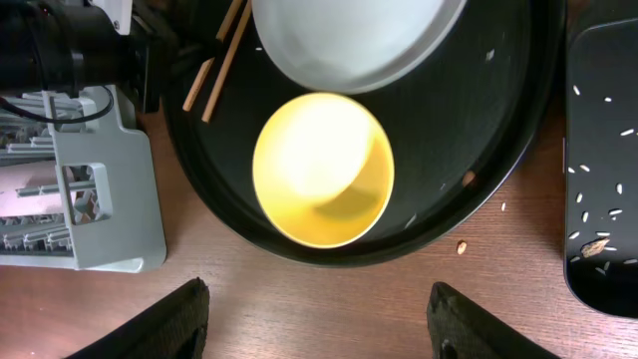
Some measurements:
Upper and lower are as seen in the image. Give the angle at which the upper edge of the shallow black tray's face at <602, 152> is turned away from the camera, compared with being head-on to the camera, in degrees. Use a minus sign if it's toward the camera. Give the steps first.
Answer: Normal (right, down, forward): x=-0.41, y=0.10, z=-0.91
Result: -2
